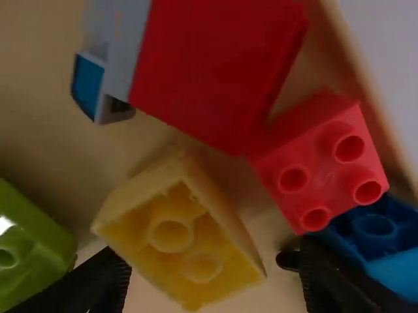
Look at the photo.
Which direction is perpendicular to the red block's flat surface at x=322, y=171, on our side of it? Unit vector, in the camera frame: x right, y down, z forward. [-0.02, 0.32, -0.95]
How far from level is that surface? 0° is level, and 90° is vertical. 7 deg
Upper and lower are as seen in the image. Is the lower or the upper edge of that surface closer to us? the upper edge
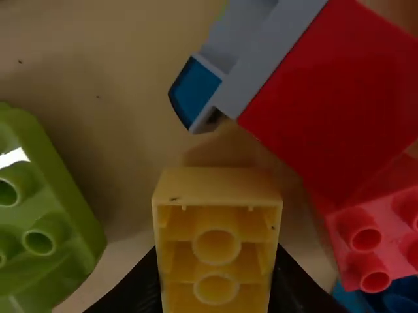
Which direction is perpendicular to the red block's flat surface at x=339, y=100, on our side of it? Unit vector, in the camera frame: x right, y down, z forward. [-0.28, 0.18, -0.94]
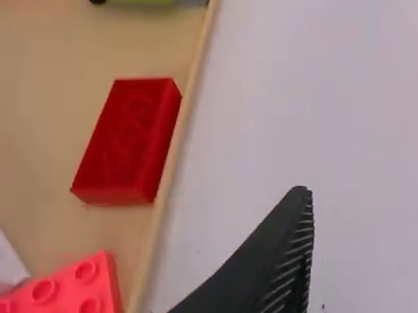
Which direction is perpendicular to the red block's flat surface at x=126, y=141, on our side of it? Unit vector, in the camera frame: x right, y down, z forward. [-0.23, -0.43, -0.87]
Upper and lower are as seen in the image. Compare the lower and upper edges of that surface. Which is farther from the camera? the upper edge
